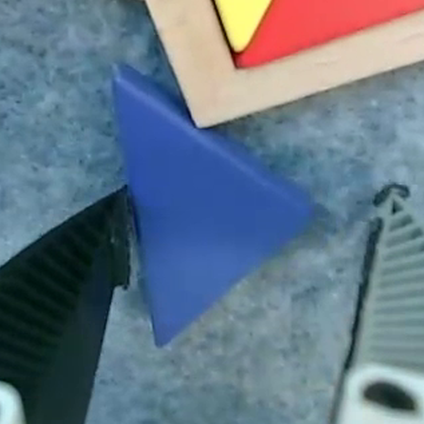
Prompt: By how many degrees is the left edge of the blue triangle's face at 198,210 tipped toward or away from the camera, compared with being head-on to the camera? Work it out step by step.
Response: Normal (right, down, forward): (-0.02, 0.55, -0.83)
Result: 3 degrees away

